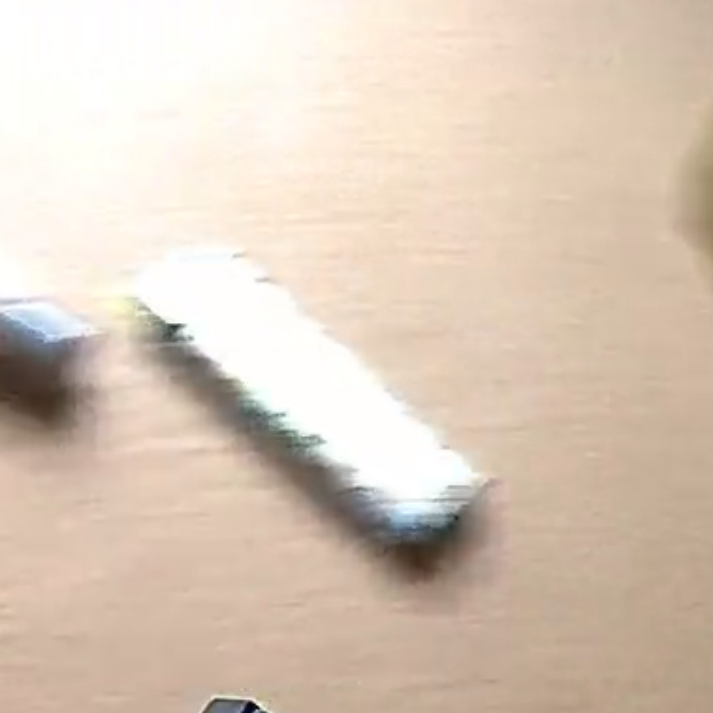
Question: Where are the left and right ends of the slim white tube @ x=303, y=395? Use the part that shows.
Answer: x=153, y=255 and x=457, y=533

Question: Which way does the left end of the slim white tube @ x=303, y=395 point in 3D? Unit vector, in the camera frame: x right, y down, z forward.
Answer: [-0.71, -0.62, 0.35]

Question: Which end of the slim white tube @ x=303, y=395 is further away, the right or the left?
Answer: Left

